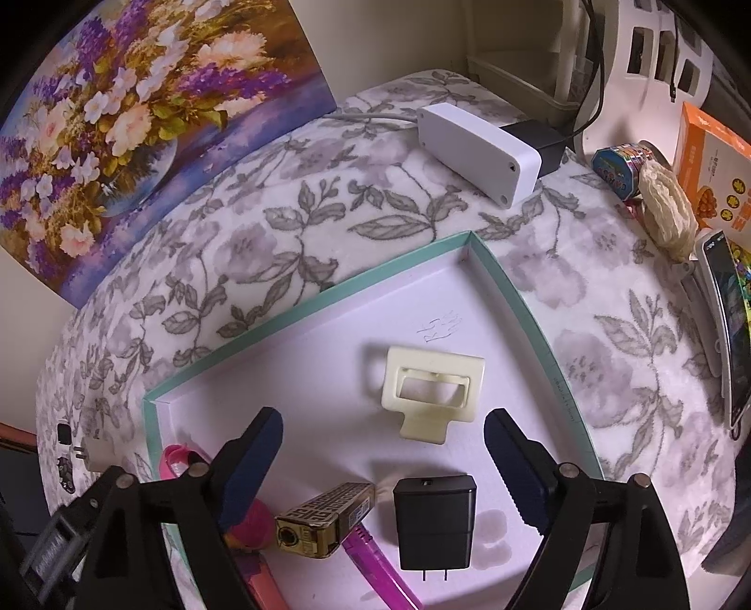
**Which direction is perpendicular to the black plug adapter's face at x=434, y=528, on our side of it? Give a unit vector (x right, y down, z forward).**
x=-0.20, y=-0.32, z=-0.93

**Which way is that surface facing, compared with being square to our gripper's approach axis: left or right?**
Left

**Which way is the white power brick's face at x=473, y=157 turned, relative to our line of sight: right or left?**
Left

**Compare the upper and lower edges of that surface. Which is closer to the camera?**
Upper

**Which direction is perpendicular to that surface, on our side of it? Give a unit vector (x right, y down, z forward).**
x=-0.83, y=0.53, z=-0.16

